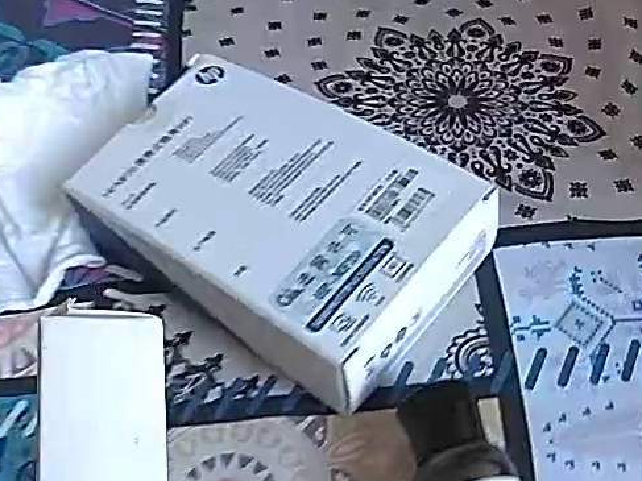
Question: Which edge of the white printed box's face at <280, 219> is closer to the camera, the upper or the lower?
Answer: the lower edge

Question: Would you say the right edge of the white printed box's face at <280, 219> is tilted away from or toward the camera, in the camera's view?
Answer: toward the camera

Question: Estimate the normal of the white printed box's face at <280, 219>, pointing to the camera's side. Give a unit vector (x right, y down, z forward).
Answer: (-0.12, -0.62, -0.78)

